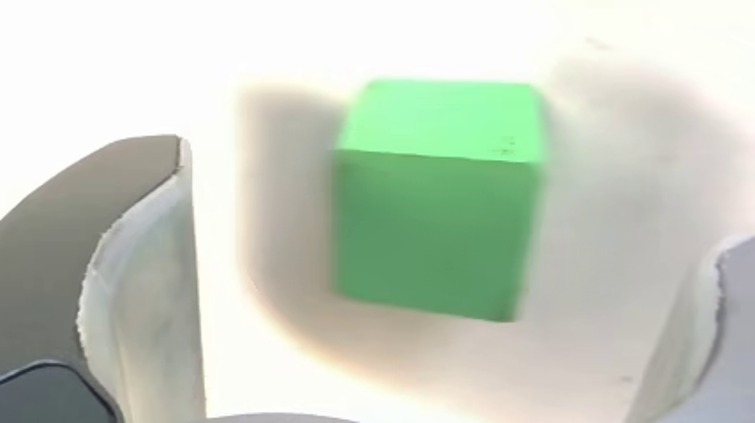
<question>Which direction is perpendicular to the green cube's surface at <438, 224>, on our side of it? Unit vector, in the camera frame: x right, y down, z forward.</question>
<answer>x=-0.13, y=0.47, z=-0.87</answer>
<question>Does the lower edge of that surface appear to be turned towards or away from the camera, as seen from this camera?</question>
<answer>Away from the camera.</answer>
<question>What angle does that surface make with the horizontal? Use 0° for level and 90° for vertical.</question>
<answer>2 degrees.</answer>
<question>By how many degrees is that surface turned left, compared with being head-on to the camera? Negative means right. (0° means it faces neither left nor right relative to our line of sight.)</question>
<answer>4</answer>
